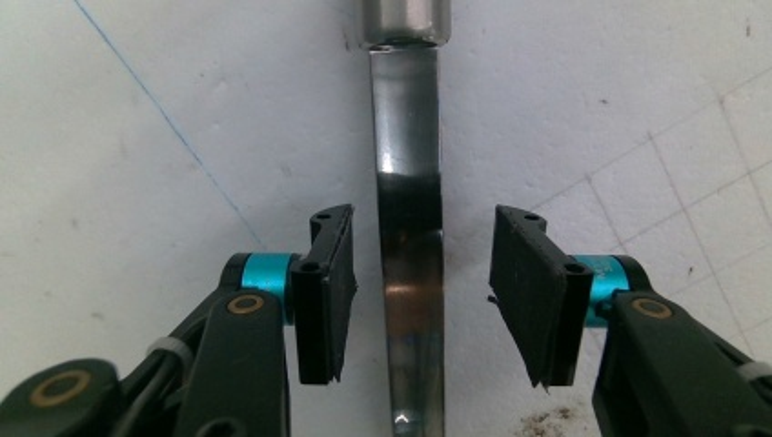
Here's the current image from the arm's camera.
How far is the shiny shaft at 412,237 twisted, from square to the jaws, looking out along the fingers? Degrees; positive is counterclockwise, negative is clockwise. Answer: 3
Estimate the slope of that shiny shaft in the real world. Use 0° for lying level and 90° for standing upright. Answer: 0 deg.
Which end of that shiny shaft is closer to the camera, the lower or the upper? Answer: The upper end.
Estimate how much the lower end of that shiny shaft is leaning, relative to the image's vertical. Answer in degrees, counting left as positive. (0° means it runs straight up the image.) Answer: -2
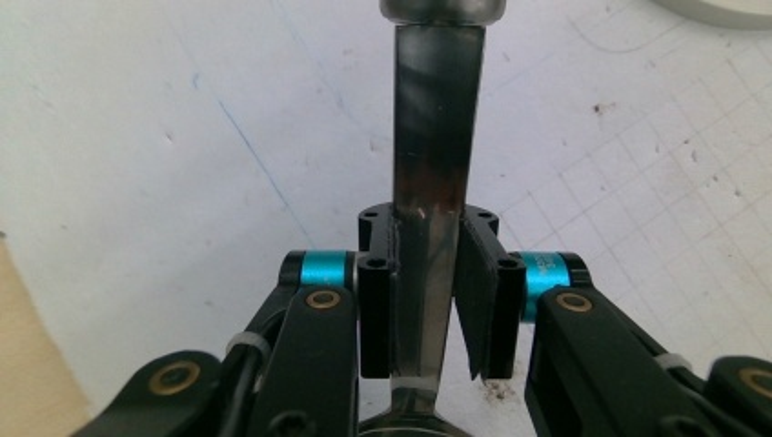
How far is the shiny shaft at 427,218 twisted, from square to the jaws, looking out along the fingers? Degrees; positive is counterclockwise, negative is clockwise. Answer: -2
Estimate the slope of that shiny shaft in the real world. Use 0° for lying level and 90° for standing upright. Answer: 29 deg.
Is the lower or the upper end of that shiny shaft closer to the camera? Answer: The upper end.
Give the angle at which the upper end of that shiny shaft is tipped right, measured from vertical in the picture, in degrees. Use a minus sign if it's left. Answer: 5
